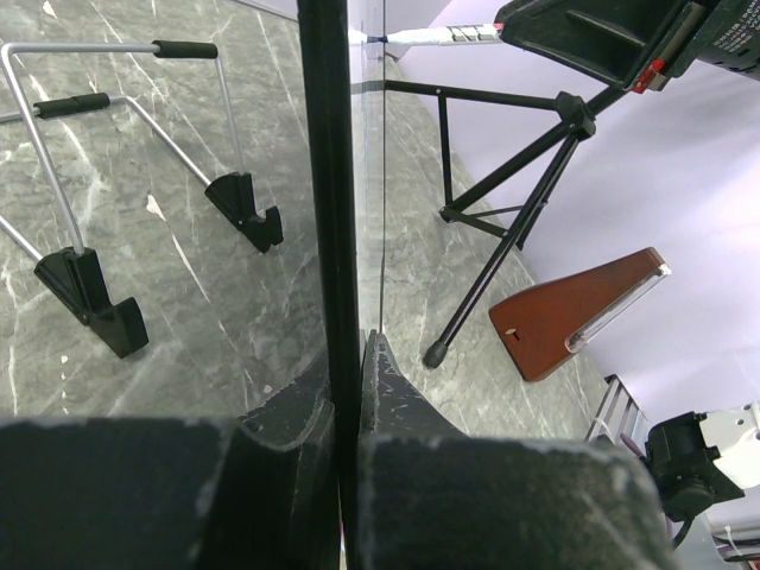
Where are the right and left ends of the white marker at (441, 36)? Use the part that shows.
(502, 34) and (381, 39)

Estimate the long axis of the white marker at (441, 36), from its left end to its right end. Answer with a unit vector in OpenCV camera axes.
[1.00, -0.06, 0.02]

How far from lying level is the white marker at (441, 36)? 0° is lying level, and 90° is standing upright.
41 degrees

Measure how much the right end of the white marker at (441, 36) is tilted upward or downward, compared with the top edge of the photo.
upward by 2 degrees

